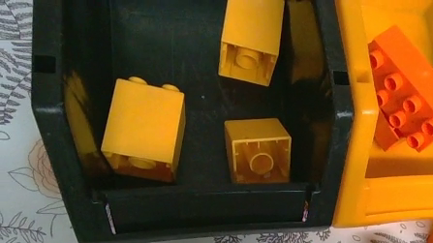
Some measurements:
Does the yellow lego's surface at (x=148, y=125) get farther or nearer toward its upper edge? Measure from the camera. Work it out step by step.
Normal (right, down, forward): x=0.06, y=-0.46, z=-0.89
Result: Farther

